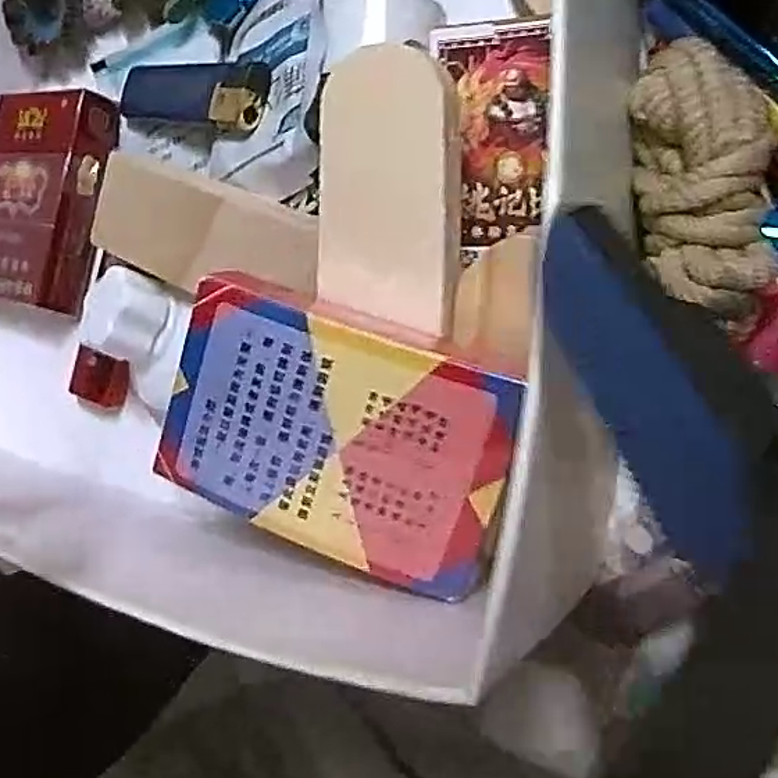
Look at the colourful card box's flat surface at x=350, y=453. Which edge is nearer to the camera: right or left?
the right edge
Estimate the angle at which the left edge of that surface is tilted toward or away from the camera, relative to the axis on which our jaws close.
33 degrees away from the camera
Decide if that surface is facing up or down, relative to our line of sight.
down
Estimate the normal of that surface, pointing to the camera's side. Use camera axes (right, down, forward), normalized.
(-0.35, 0.19, -0.92)
